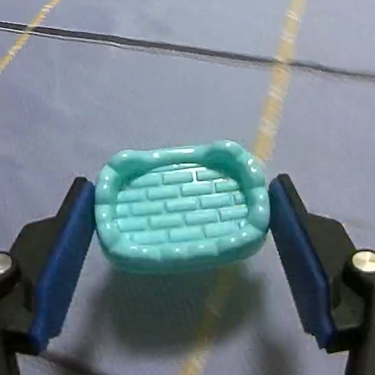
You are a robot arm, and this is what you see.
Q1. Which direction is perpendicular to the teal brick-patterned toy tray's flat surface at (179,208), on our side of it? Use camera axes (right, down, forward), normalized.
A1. (0.08, -0.52, -0.85)

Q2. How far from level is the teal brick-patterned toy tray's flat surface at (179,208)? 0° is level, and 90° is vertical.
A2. 10°

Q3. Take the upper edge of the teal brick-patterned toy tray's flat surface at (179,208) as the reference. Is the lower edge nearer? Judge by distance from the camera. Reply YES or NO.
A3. YES

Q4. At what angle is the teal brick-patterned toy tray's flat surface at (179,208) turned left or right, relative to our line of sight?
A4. 4° right

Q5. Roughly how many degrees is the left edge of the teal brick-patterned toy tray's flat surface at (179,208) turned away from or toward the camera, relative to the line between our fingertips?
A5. 4° toward

